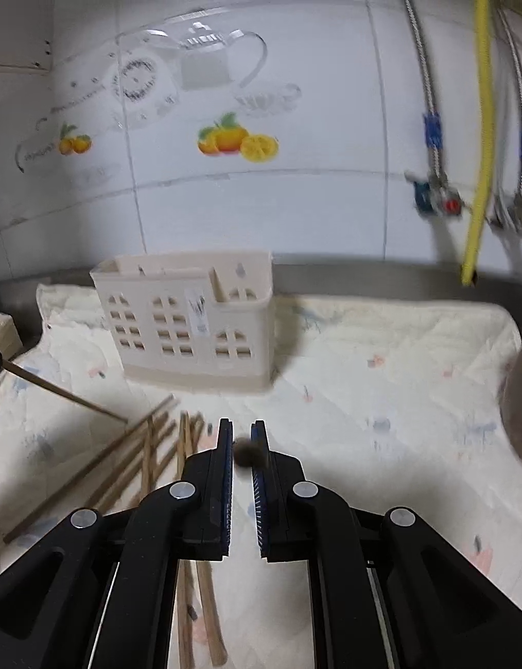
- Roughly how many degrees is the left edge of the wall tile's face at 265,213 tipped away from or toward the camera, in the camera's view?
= 7° away from the camera
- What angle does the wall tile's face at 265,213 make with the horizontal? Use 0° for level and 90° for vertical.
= 89°
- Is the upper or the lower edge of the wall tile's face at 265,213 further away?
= the lower edge
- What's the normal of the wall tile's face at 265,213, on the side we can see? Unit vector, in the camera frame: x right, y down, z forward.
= x=-0.14, y=0.51, z=-0.85
